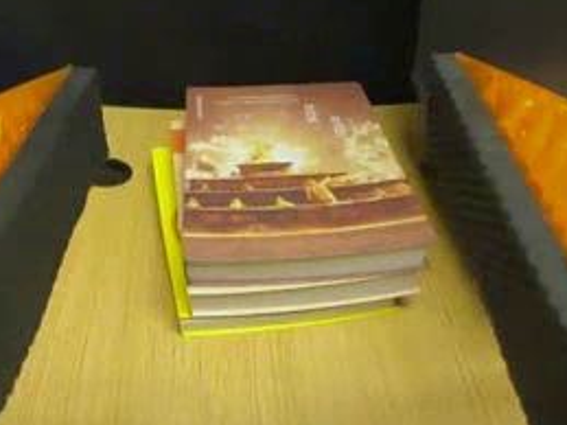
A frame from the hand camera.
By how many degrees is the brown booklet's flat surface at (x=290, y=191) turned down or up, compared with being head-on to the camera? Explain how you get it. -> Normal (right, down, forward): x=0.03, y=-0.71, z=-0.70
Result: 47° up
